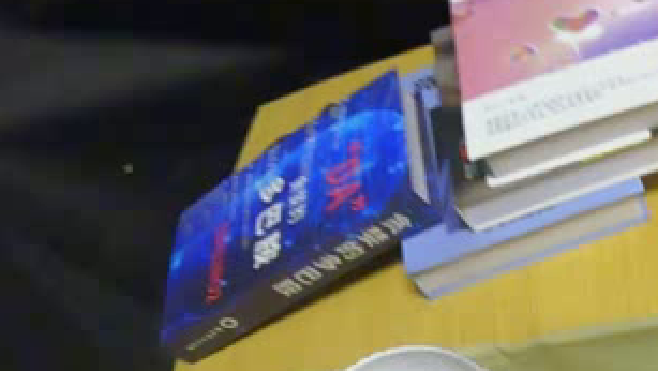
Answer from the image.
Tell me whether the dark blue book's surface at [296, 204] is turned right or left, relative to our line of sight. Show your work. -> Normal (right, down, forward): x=-0.63, y=-0.56, z=-0.54
Result: Left.
